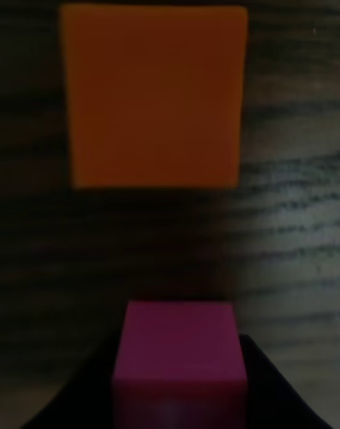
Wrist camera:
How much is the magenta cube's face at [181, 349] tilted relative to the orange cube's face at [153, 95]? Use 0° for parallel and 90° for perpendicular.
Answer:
88°
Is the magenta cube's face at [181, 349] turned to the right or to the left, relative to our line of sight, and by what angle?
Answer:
right by 5°
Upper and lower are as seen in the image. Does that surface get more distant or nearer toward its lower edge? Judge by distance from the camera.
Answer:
nearer
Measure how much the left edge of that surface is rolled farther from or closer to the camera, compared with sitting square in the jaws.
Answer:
closer by 3°
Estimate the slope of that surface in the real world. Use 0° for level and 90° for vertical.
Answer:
87°
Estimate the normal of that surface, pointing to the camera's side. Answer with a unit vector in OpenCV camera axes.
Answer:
(0.04, -0.92, -0.38)
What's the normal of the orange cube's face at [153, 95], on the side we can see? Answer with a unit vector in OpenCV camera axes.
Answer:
(0.04, 0.34, -0.94)
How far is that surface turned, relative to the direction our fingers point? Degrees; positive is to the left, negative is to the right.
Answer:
-6
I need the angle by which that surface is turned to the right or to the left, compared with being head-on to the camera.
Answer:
0°
